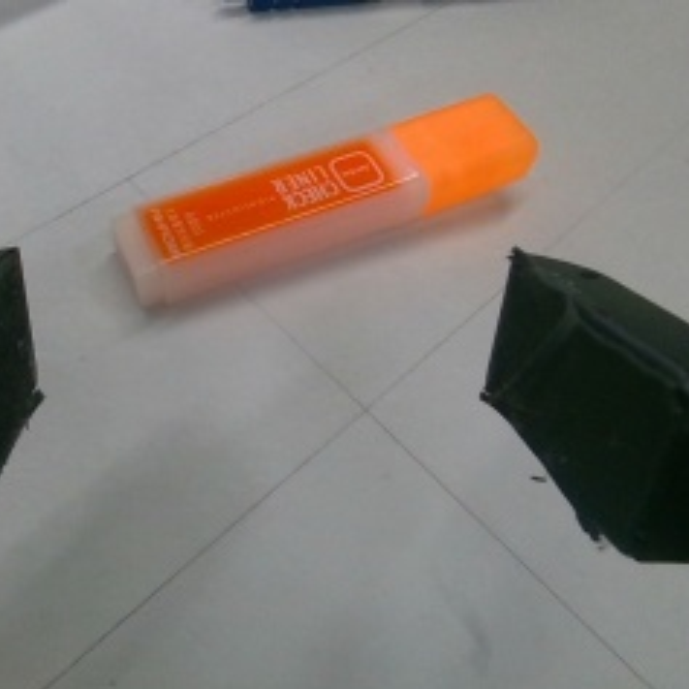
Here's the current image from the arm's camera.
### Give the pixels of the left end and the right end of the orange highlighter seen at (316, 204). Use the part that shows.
(126, 271) and (533, 128)

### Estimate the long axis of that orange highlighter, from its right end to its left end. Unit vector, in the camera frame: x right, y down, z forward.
[-0.85, 0.36, -0.38]

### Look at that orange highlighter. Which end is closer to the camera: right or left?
The left end

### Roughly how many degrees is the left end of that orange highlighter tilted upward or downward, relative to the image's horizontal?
19° downward

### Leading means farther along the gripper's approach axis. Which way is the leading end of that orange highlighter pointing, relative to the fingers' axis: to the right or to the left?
To the right

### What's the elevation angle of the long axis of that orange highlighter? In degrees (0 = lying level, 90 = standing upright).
3°

